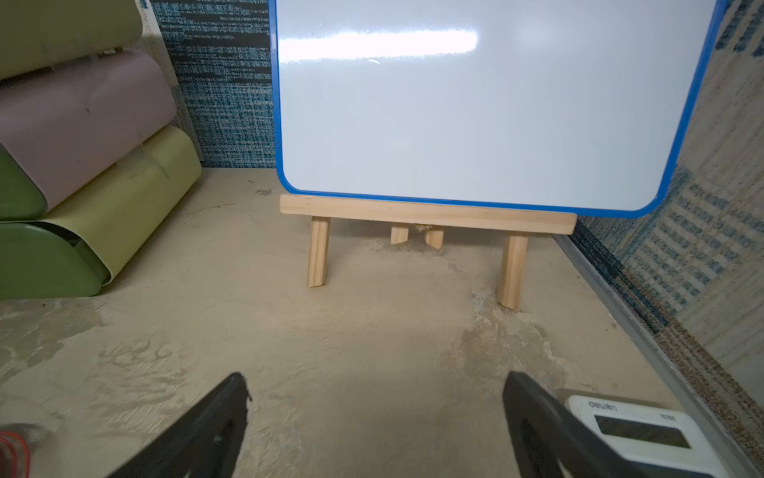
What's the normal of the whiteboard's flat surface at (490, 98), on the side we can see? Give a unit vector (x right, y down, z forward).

x=-0.06, y=0.28, z=-0.96

